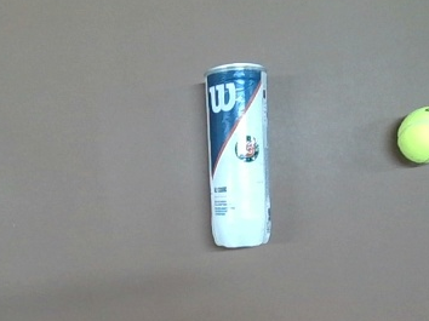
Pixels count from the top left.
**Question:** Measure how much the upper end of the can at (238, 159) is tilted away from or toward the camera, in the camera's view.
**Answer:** Away by 3 degrees.

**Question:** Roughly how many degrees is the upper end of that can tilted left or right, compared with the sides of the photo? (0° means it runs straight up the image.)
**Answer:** Left by 5 degrees.

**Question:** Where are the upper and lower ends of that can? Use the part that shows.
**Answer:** (230, 63) and (245, 246)

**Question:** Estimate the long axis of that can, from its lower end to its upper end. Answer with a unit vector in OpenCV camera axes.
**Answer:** [-0.10, -0.99, 0.06]

